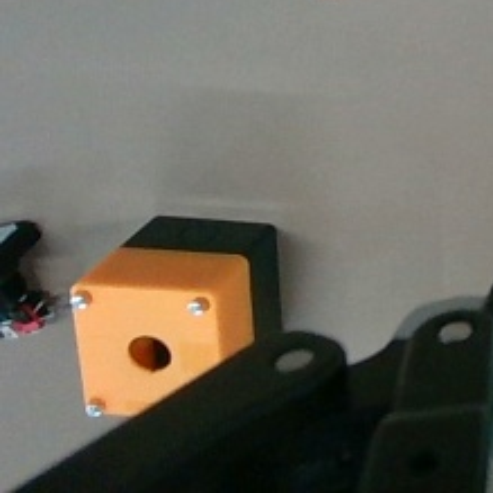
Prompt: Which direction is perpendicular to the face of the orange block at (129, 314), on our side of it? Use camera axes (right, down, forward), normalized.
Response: x=-0.43, y=0.53, z=-0.73

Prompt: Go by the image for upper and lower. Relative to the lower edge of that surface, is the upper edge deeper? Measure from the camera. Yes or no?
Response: no

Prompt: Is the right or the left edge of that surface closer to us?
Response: right

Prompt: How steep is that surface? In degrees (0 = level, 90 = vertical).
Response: 1°

